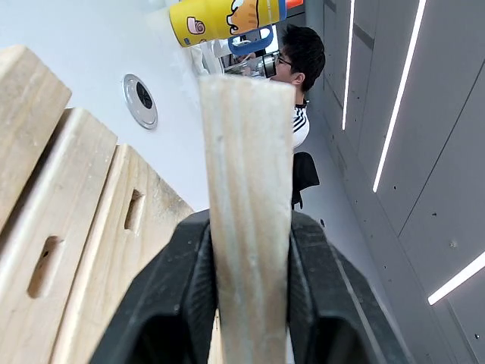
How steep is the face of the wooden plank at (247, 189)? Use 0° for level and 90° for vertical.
82°.
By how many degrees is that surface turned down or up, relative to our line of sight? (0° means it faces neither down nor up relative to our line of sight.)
Down by 6°.
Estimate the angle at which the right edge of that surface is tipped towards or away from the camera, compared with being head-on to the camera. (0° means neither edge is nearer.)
Towards by 2°.
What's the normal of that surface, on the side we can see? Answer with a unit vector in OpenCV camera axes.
[-0.05, 0.08, -1.00]
